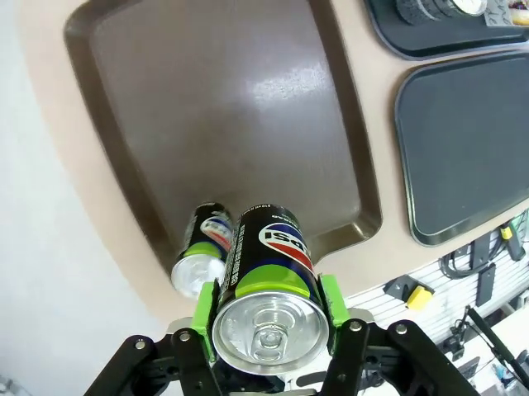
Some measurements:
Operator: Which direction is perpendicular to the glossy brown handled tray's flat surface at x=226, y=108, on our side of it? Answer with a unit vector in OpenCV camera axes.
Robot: x=0.08, y=0.37, z=-0.92
